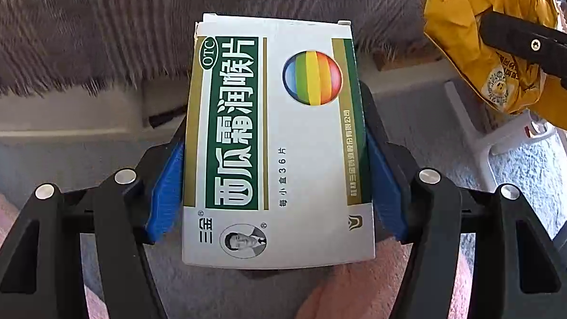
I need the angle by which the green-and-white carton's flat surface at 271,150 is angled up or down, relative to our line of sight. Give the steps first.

Normal (right, down, forward): x=0.07, y=-0.15, z=-0.99
Result: 10° up

